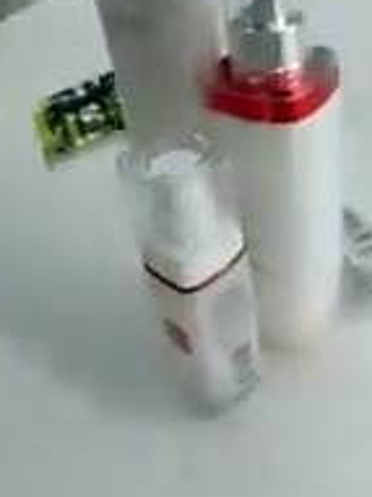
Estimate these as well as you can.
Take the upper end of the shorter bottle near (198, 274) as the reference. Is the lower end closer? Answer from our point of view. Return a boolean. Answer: false
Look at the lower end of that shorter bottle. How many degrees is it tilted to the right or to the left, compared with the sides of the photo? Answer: right by 13 degrees
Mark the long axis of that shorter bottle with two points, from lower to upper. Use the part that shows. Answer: (229, 407) and (169, 141)
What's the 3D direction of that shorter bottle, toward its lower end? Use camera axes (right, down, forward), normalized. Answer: (0.18, 0.77, 0.61)
